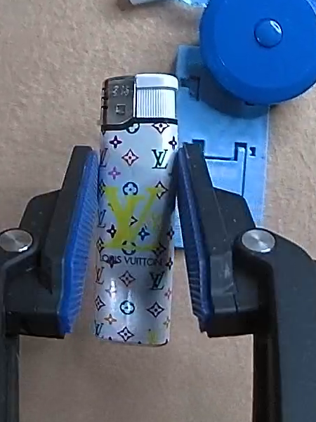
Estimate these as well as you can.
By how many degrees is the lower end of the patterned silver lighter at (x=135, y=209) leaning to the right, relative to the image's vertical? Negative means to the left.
-2
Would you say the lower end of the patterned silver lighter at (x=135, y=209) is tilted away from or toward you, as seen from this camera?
away
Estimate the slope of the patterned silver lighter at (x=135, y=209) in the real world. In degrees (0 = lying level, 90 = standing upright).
11°
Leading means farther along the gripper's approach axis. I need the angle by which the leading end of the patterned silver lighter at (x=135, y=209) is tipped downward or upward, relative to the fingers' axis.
up by 63°
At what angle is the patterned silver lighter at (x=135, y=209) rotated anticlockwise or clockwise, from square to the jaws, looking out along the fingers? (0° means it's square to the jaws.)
clockwise by 2°
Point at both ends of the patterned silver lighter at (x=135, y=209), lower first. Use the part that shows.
(x=130, y=344) and (x=140, y=73)
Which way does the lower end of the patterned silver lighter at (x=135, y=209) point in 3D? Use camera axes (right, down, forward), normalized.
x=-0.04, y=0.99, z=0.15
